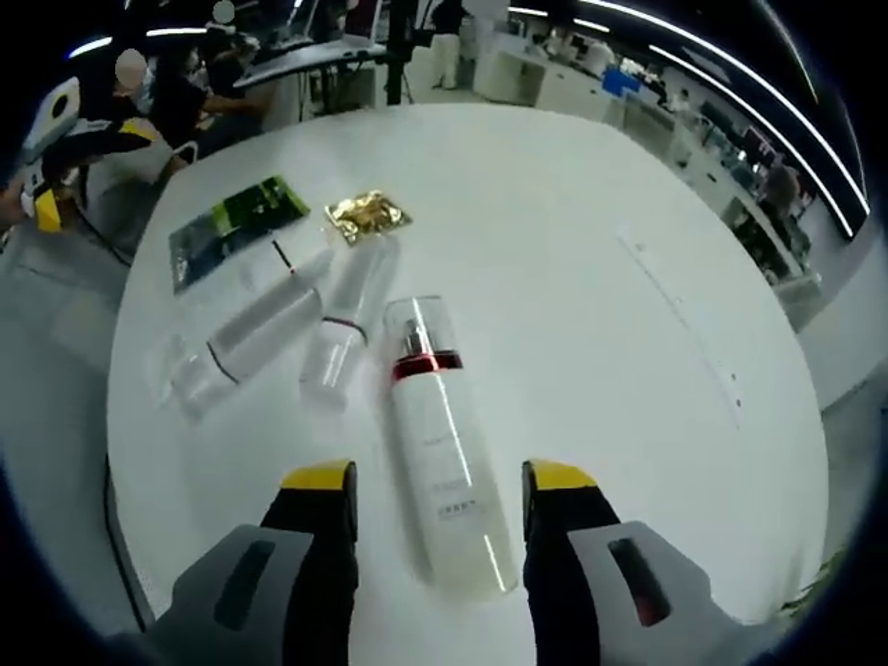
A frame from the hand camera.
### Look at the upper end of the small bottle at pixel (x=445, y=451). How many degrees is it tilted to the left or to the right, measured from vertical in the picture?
left by 12 degrees

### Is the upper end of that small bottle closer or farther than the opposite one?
farther

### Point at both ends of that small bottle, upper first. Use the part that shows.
(x=415, y=297) and (x=477, y=600)

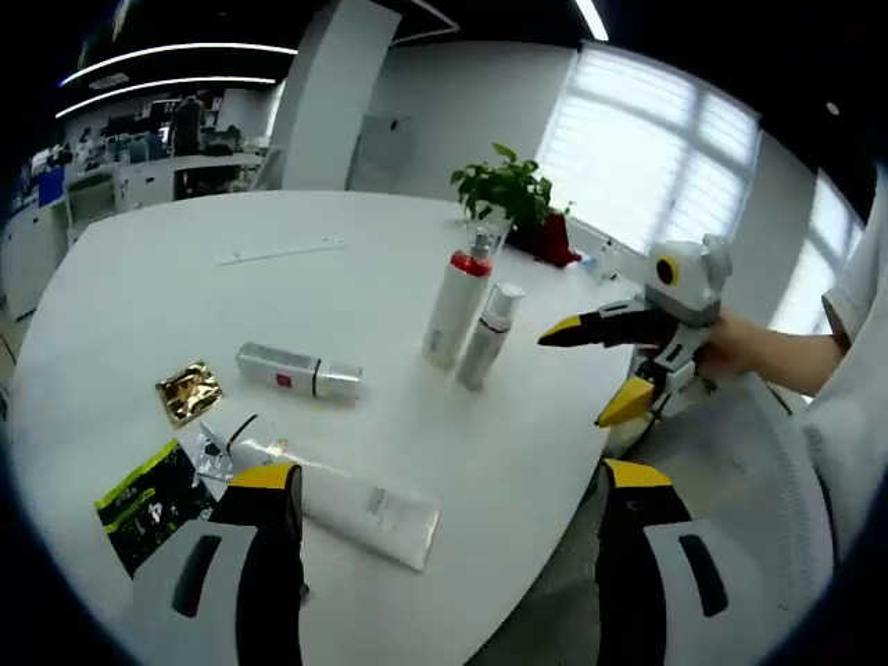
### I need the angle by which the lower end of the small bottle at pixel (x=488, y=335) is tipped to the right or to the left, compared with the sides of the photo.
left by 23 degrees

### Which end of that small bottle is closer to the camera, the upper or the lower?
upper

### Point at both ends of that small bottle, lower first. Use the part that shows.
(x=466, y=387) and (x=510, y=283)

